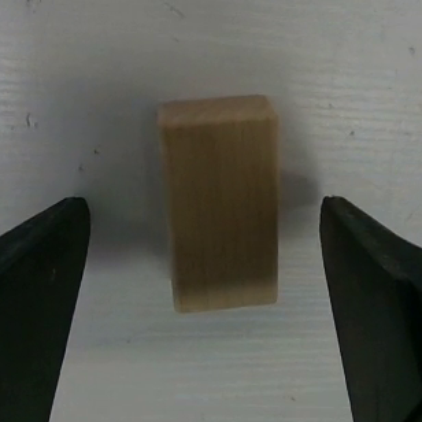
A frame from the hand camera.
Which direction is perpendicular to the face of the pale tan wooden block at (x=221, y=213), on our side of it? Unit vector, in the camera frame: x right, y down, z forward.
(0.11, 0.49, -0.86)

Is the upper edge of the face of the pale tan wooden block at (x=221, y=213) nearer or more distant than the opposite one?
nearer

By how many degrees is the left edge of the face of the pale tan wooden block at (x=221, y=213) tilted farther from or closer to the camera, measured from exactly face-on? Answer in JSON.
{"direction": "closer", "degrees": 9}

